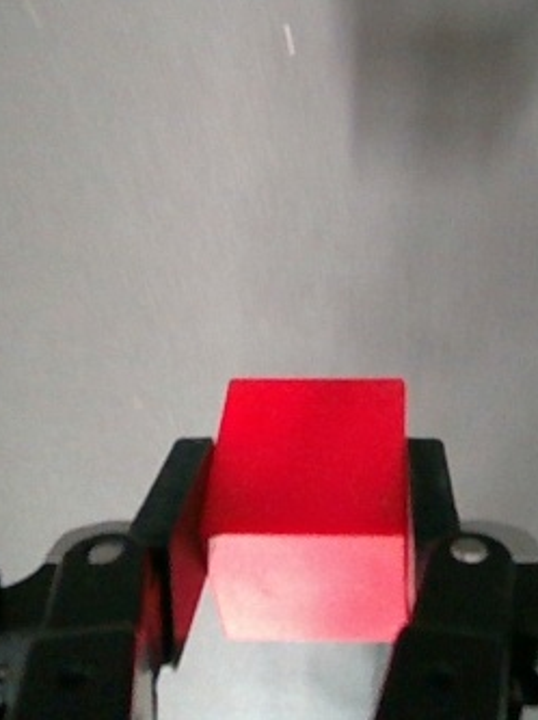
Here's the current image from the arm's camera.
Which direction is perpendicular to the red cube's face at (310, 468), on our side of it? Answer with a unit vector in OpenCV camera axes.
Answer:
(-0.09, -0.70, -0.71)
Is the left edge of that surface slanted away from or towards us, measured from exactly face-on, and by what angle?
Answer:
Away from us by 4°.
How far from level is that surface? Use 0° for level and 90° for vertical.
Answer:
89°.
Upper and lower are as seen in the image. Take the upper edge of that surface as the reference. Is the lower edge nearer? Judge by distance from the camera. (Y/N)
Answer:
Y
